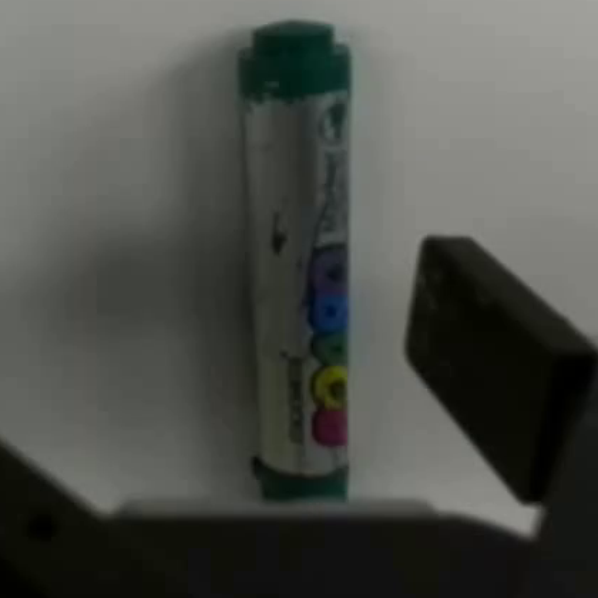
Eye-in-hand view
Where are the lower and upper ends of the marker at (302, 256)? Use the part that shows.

(306, 502) and (298, 21)

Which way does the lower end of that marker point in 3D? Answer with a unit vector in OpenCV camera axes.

[0.00, 0.93, 0.36]

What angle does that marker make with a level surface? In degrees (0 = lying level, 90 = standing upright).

1 deg

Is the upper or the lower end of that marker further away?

the lower end

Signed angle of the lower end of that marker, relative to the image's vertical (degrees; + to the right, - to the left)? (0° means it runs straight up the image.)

1

